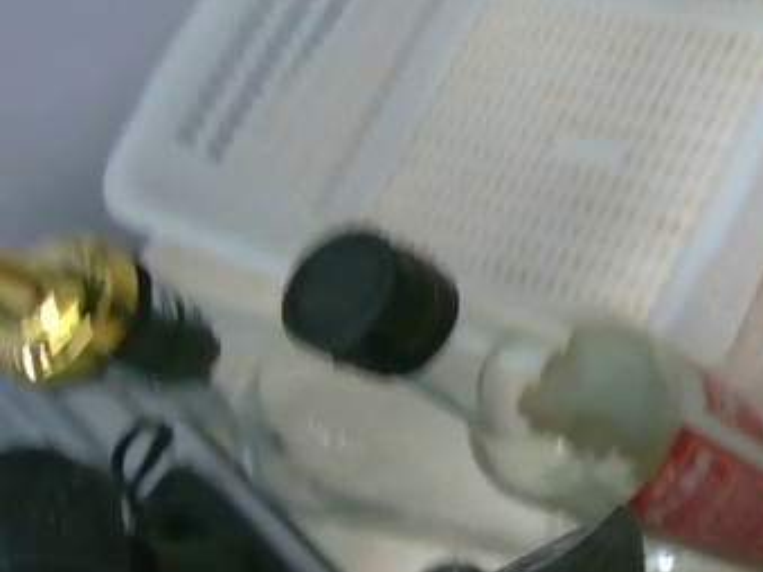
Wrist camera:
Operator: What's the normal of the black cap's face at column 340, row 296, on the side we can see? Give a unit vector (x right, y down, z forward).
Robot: x=-0.67, y=-0.33, z=-0.67
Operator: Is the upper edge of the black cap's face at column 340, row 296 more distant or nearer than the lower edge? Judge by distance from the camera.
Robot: More distant
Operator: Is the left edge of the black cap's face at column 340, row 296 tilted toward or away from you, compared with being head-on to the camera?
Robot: Away
